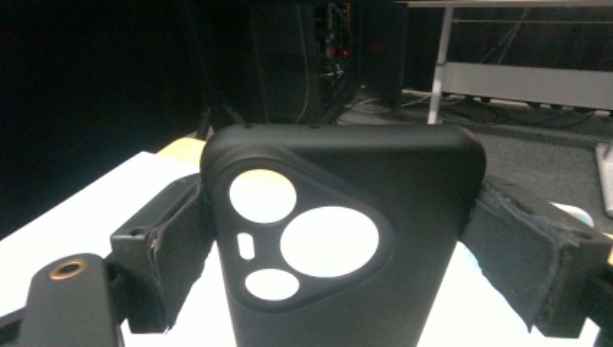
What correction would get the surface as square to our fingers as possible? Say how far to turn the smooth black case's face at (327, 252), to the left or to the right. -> turn it left by 1°
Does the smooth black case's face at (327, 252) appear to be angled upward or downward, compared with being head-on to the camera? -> down
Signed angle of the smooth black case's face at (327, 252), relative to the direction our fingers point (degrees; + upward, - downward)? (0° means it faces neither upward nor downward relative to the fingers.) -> -6
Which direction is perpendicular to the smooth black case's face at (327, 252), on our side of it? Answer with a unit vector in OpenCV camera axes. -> [0.02, 0.40, -0.91]
